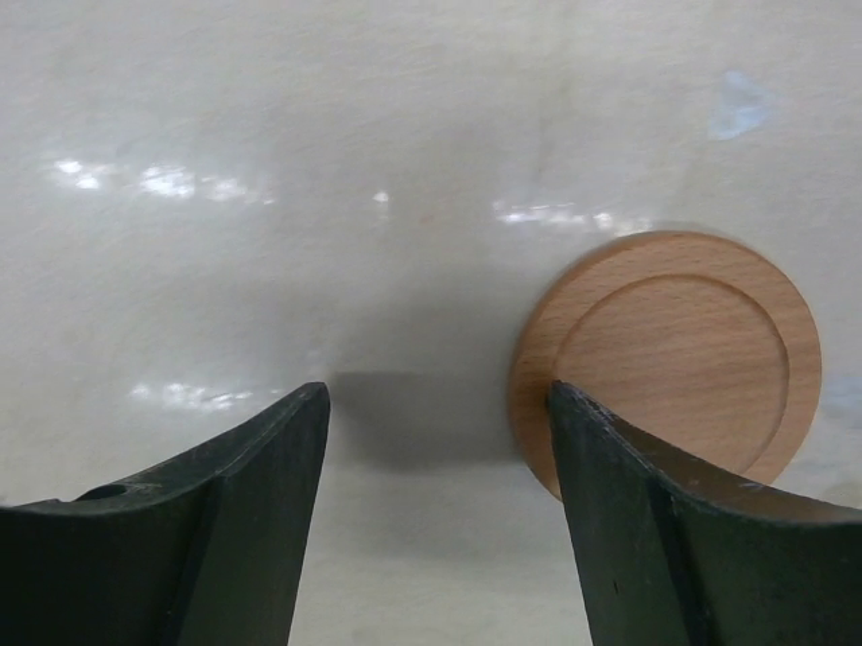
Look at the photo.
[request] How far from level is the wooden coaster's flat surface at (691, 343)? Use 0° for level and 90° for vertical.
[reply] 1 deg
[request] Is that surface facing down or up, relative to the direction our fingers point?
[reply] up
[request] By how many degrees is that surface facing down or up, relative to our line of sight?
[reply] 14 deg down
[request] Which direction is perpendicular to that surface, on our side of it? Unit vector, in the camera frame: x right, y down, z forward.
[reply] x=-0.01, y=0.19, z=-0.98
